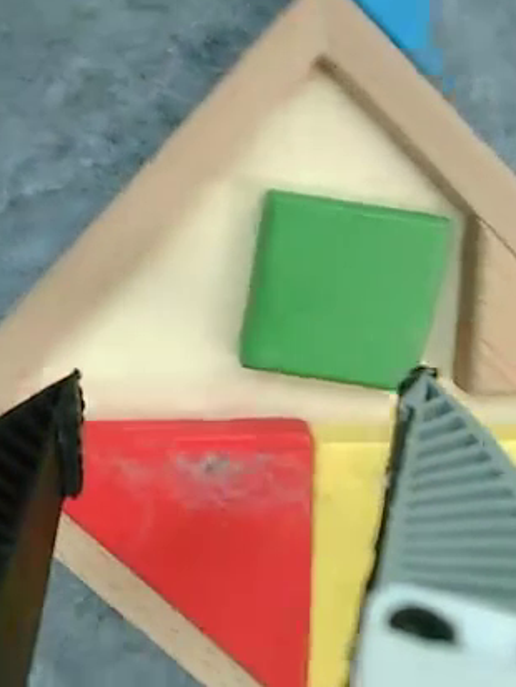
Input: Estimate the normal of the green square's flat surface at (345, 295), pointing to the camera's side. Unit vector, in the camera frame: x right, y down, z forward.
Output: (0.12, 0.28, -0.95)
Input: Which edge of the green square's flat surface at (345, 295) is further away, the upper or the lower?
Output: lower
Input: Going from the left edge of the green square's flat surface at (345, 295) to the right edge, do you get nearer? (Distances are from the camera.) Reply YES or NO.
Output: NO
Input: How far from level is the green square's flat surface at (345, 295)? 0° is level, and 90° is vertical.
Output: 2°
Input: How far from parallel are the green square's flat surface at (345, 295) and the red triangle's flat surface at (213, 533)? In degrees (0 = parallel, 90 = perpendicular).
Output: 1°
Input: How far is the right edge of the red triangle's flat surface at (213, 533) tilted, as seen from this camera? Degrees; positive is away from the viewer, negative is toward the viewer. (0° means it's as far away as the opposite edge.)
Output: 5
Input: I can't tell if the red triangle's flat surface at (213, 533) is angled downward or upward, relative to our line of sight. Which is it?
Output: down
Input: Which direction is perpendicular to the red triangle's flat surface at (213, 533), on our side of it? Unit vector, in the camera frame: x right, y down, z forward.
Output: (0.13, 0.30, -0.95)
